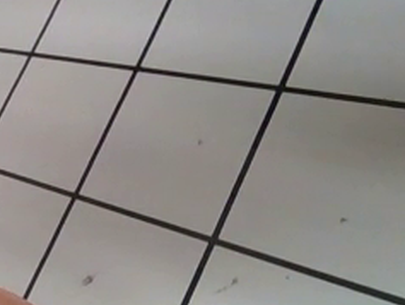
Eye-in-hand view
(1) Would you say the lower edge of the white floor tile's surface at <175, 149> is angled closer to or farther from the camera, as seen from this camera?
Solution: Closer to the camera
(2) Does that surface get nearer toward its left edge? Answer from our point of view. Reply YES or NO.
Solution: NO
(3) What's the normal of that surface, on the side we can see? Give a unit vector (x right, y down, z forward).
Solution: [-0.34, -0.44, -0.83]
